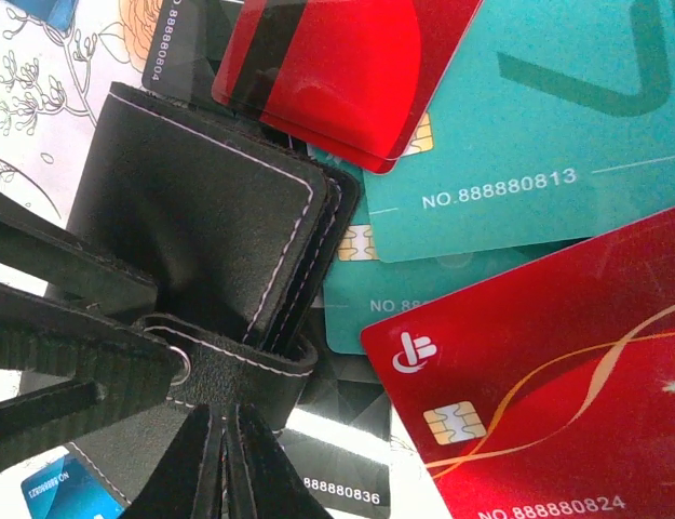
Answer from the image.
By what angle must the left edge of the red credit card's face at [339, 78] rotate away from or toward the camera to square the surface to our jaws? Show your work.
Normal (right, down, forward): x=-0.29, y=0.06, z=-0.96
Line between the fingertips: x=0.98, y=-0.01, z=0.21
Result: turn it 29° toward the camera
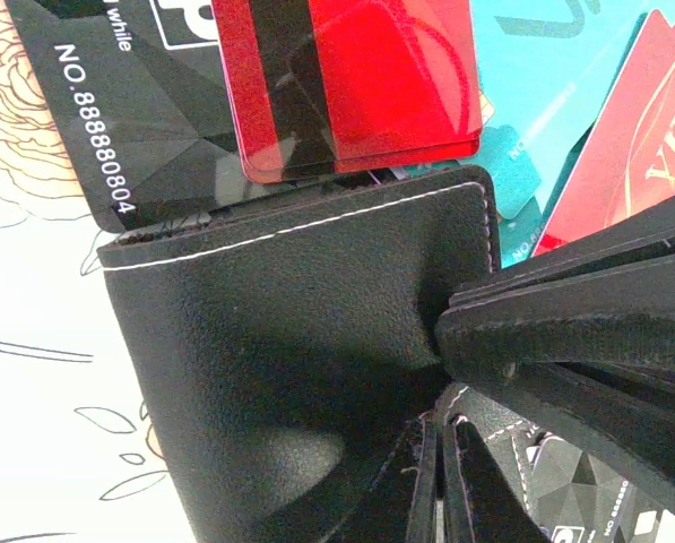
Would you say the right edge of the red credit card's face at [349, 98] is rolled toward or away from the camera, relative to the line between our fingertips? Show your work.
Normal (right, down, forward): x=0.32, y=0.17, z=-0.93
Line between the fingertips: x=0.98, y=-0.01, z=-0.21
Result: away
